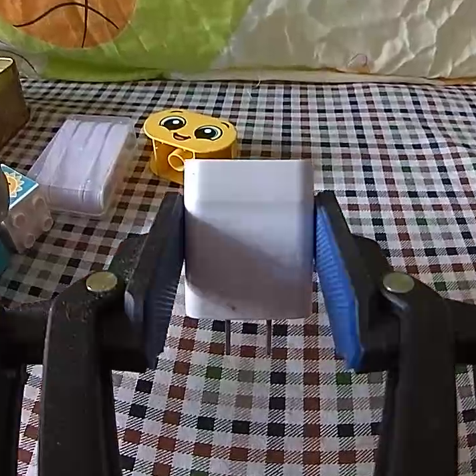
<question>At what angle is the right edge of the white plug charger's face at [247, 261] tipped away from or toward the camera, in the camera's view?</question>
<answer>2 degrees toward the camera.</answer>
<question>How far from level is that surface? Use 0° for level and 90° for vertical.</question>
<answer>55 degrees.</answer>
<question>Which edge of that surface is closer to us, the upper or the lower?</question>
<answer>The upper edge.</answer>
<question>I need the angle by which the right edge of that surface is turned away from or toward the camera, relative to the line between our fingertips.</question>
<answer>2 degrees toward the camera.</answer>
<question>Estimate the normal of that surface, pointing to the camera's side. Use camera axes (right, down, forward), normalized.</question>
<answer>x=-0.05, y=0.23, z=-0.97</answer>
